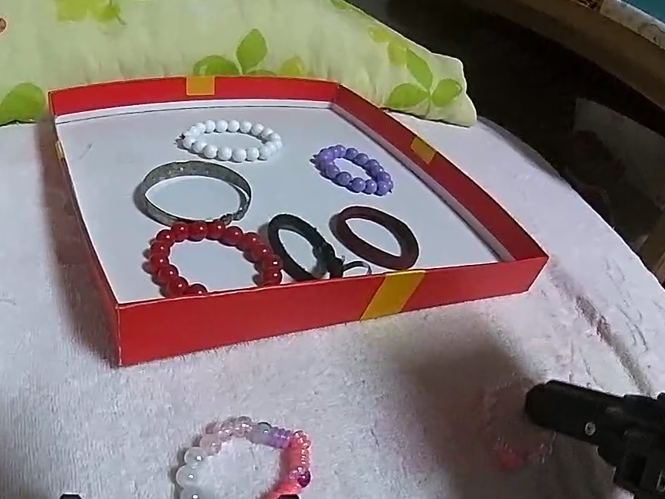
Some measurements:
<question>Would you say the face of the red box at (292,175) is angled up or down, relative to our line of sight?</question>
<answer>up</answer>
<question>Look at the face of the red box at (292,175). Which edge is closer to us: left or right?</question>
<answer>the left edge</answer>
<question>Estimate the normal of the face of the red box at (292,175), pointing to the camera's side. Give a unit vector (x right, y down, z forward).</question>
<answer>(0.28, -0.79, -0.55)</answer>
